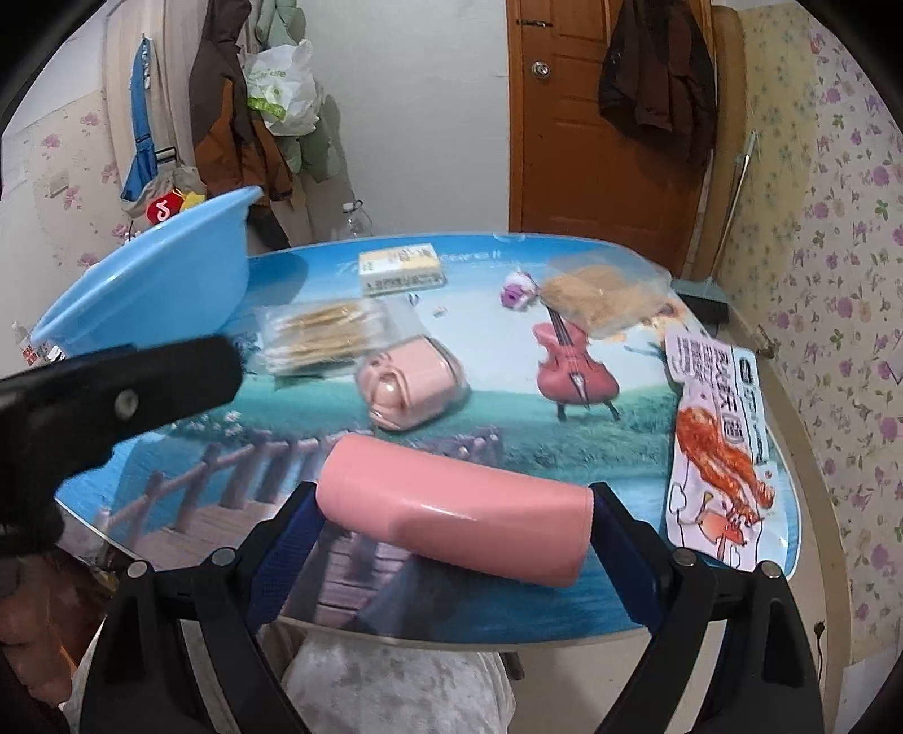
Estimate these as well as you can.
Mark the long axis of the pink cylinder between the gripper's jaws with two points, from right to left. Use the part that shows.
(588, 546) and (322, 467)

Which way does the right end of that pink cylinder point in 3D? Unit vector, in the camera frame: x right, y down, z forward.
[0.94, 0.20, -0.26]

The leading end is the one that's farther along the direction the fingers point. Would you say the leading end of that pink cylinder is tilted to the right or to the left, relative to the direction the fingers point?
Left.

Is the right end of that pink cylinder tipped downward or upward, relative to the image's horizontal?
Down.

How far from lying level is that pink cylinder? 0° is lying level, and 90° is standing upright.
2 deg.

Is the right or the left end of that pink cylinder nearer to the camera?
Right.

